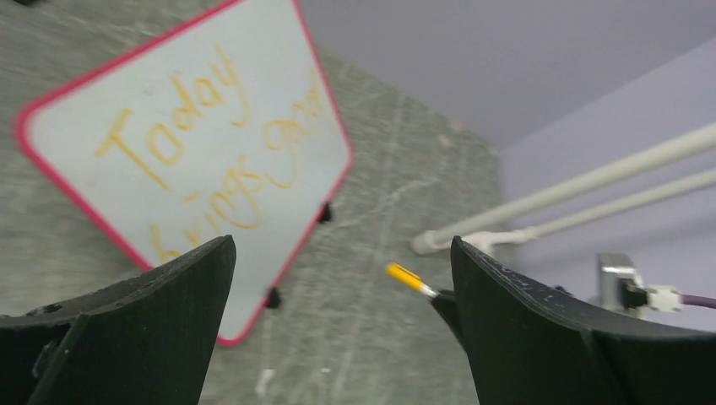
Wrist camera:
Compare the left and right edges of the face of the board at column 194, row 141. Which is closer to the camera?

The left edge.

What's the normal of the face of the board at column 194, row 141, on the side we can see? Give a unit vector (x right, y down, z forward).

[0.88, 0.02, -0.47]

